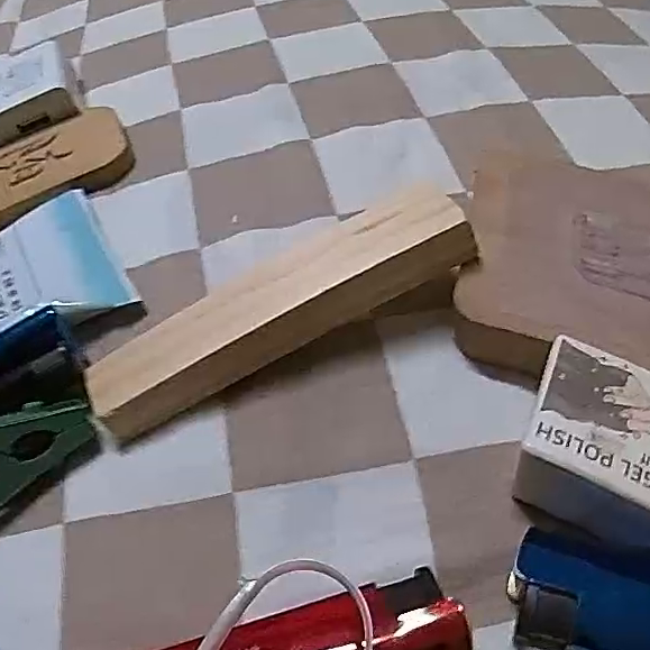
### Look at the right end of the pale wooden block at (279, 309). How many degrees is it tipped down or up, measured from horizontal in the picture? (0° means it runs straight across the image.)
up by 28°

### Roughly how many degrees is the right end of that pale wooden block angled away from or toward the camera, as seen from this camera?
away by 2°

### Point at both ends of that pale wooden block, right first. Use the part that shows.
(467, 214) and (94, 414)

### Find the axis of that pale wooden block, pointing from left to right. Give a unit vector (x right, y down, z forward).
[0.88, -0.48, 0.07]

